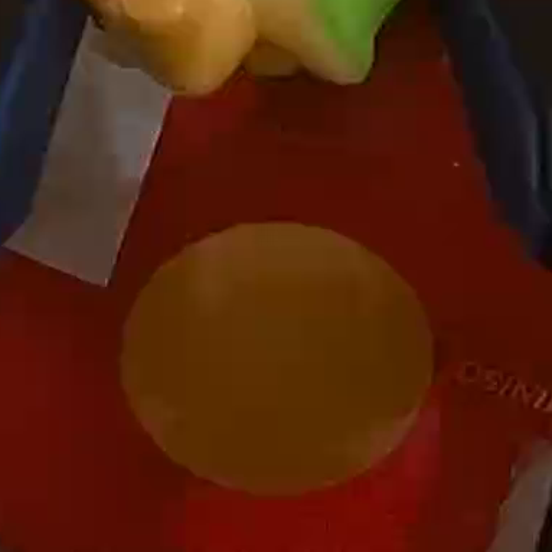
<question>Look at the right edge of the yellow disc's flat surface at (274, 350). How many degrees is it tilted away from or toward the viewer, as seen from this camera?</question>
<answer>4 degrees toward.</answer>
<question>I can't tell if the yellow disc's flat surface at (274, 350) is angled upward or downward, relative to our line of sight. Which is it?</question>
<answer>Down.</answer>
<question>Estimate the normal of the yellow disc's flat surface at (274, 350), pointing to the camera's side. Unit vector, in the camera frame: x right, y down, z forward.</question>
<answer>(-0.07, 0.13, -0.99)</answer>
